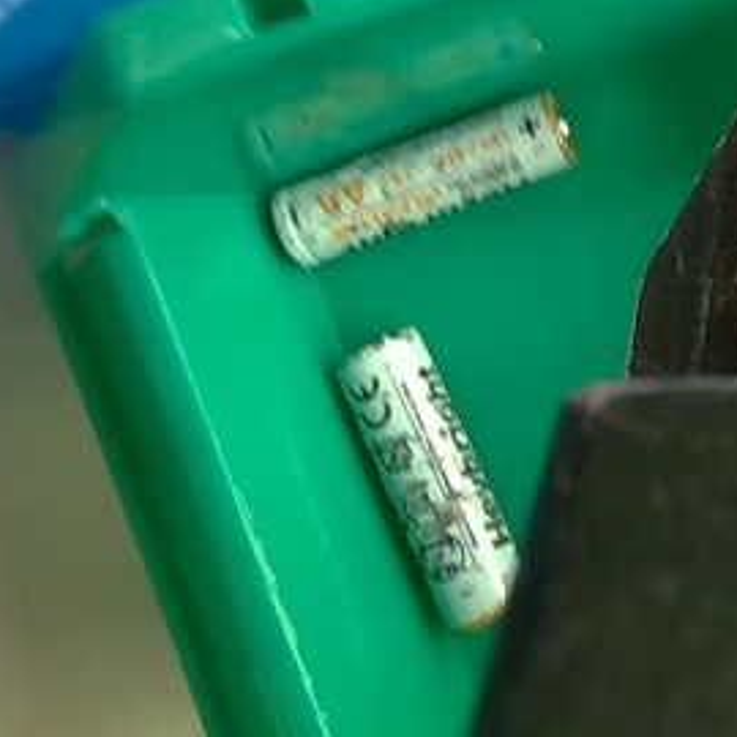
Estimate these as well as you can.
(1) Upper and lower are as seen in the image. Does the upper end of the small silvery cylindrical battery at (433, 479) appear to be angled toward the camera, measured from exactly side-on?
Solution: yep
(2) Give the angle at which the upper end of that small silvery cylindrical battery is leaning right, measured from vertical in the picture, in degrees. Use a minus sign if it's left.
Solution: -25
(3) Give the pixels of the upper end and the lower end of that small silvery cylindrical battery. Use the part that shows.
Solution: (371, 343) and (497, 619)
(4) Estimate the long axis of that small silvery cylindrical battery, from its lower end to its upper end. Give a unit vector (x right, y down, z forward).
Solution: x=-0.42, y=-0.90, z=-0.08
